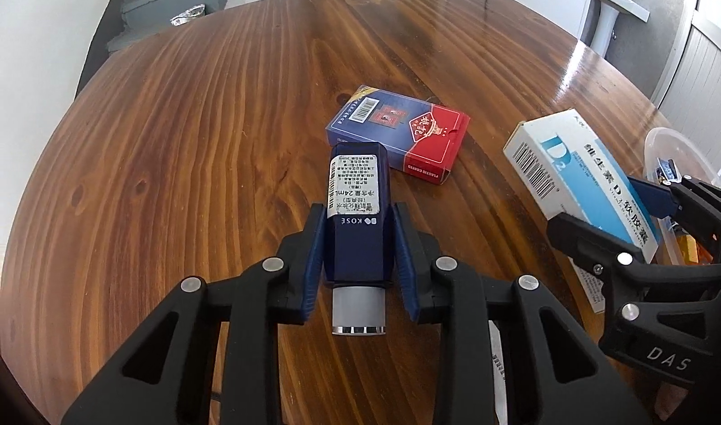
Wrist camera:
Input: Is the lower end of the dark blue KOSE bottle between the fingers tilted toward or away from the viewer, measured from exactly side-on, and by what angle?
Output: Toward by 15 deg.
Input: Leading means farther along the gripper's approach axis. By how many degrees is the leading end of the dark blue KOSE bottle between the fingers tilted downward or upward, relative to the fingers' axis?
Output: Up by 41 deg.
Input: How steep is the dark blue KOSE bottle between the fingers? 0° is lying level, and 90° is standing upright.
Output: 11 deg.
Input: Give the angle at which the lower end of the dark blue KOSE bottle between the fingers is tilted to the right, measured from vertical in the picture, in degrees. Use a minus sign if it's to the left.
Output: 1
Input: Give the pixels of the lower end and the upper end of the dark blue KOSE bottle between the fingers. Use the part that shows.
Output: <360, 334> and <357, 142>
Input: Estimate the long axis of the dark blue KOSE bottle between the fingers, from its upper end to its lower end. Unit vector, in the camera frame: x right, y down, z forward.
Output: x=0.02, y=0.95, z=-0.32
